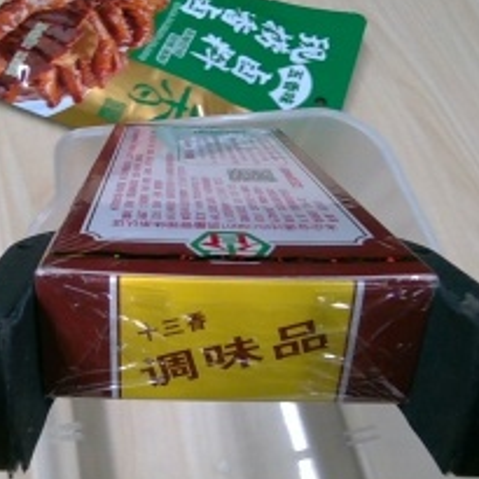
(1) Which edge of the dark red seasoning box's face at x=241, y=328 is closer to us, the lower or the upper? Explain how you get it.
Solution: Normal (right, down, forward): [0.16, 0.38, -0.91]
Result: upper
